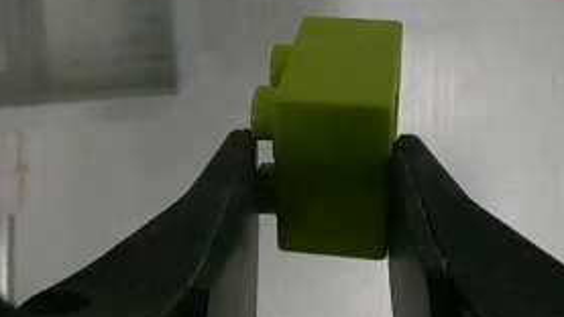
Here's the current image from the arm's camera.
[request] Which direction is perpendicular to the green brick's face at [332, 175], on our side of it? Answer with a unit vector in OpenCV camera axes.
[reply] [-0.17, 0.60, -0.78]
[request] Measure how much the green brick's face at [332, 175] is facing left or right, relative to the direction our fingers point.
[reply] Left by 7 deg.
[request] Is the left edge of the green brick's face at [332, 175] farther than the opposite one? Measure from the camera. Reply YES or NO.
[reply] YES
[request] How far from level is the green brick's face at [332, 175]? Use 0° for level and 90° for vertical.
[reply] 30 deg.
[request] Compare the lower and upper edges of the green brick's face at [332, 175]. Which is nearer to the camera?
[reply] Upper.
